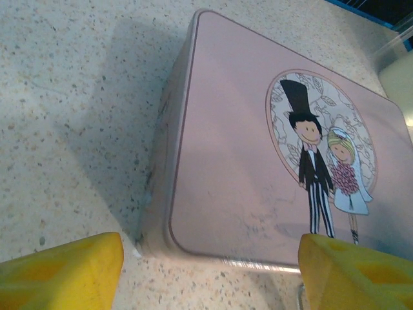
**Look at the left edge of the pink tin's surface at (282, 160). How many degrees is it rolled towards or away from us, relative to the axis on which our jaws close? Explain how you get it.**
Normal (right, down, forward): x=0.42, y=-0.35, z=-0.84
Line between the fingertips: x=1.00, y=0.00, z=-0.02
Result: 26 deg towards

